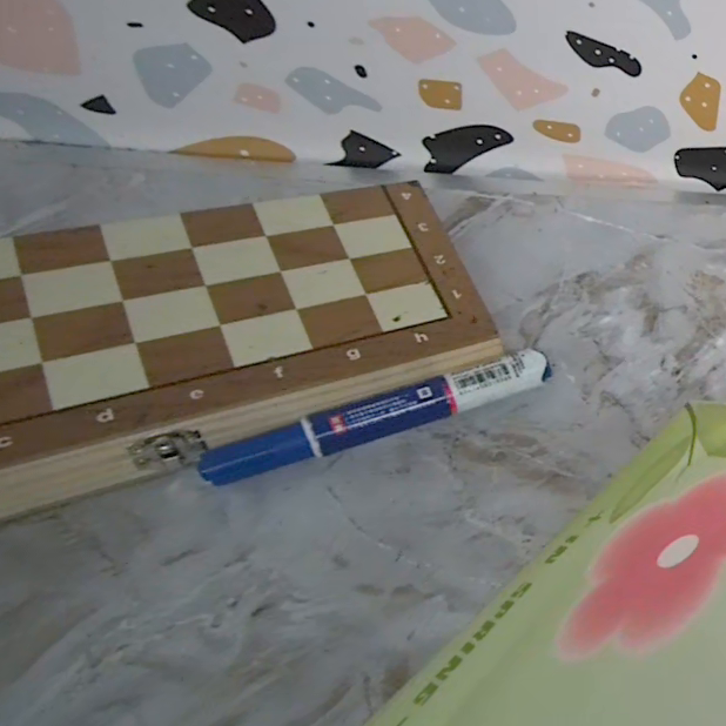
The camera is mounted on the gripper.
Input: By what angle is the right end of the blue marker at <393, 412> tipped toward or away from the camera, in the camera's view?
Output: 2° away from the camera
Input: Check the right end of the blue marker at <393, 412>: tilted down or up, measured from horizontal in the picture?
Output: Up
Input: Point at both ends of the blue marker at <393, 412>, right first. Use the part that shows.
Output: <547, 364> and <200, 472>
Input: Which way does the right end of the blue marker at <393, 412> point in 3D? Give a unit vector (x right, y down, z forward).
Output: (0.95, -0.30, 0.02)
